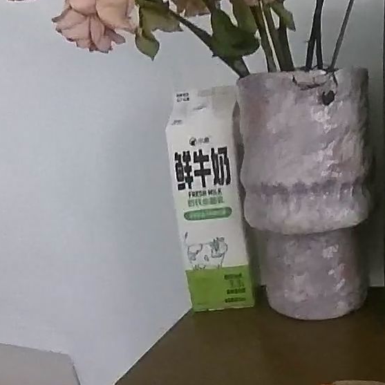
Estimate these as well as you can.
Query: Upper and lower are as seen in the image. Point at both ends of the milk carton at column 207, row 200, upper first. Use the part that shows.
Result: column 197, row 90 and column 222, row 311
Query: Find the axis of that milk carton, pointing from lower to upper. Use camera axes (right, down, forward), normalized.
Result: x=-0.13, y=-0.98, z=-0.16
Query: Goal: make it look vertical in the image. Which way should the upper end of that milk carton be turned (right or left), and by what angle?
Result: turn it 6 deg right
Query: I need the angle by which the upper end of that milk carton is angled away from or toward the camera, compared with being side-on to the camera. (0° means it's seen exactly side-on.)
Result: 11 deg toward the camera
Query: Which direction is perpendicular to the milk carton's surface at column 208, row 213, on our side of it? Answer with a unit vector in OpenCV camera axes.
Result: x=-0.28, y=0.20, z=-0.94
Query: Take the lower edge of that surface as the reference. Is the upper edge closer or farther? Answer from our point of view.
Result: closer
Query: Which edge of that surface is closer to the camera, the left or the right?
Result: the right edge
